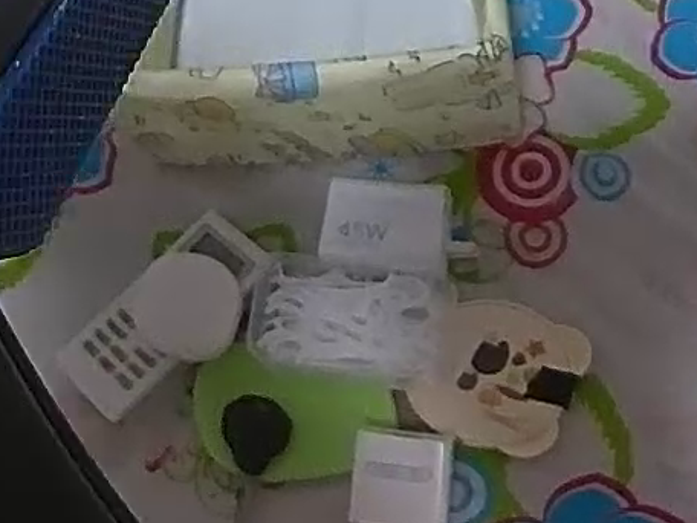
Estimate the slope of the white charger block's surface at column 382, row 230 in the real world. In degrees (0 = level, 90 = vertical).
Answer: 2 deg
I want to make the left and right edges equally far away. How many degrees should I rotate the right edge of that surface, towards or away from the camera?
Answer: turn it away from the camera by 11 deg
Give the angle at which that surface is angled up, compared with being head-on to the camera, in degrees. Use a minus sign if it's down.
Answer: 18
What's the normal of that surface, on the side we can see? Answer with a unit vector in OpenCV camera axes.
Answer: (-0.21, -0.27, -0.94)
